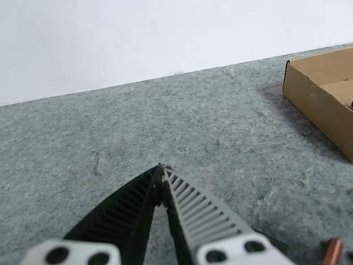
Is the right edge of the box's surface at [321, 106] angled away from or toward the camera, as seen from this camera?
toward the camera
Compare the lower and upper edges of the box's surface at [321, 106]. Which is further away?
the lower edge
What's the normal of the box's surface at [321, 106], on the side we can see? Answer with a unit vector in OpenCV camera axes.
[-0.98, 0.21, -0.04]
